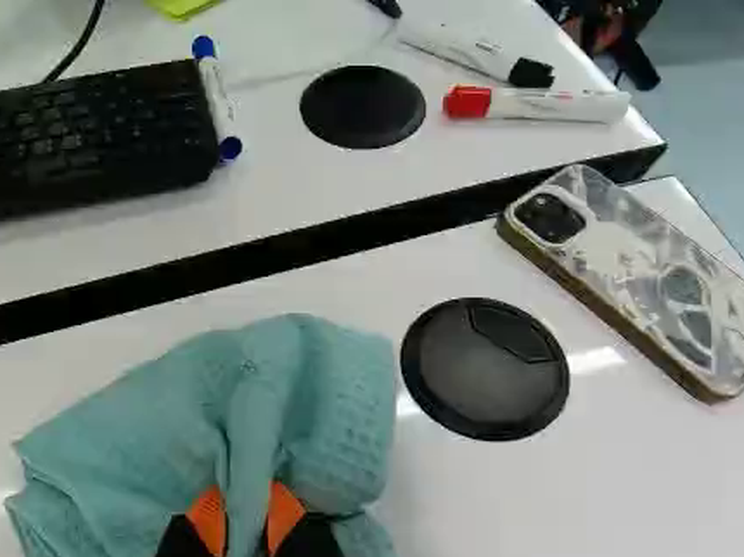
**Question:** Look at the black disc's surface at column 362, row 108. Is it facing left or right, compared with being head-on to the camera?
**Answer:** right

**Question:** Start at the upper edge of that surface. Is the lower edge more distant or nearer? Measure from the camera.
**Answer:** nearer

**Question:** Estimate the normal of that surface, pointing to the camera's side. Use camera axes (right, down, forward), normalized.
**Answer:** (0.20, -0.61, -0.77)

